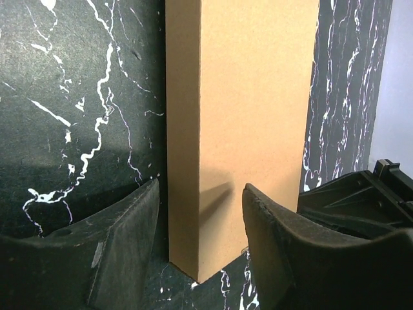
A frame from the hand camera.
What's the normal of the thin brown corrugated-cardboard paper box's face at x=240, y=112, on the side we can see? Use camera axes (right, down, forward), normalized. [0.72, 0.16, -0.67]
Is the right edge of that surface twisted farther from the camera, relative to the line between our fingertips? Yes
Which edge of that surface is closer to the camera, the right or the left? The left edge
